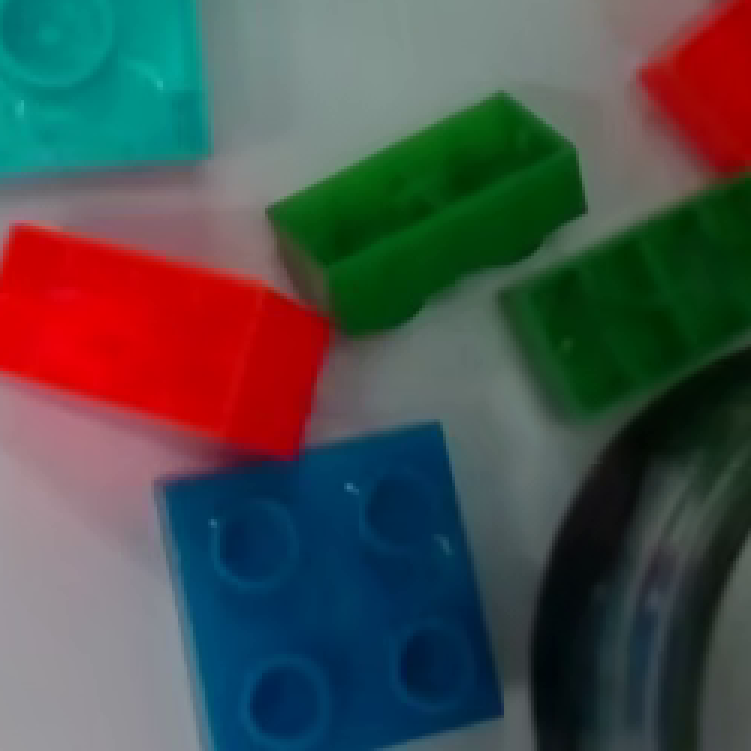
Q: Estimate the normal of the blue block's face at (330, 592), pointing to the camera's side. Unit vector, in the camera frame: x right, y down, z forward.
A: (0.25, -0.03, -0.97)
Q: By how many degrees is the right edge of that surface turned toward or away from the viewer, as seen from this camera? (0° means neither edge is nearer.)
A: Away from the viewer by 13°.
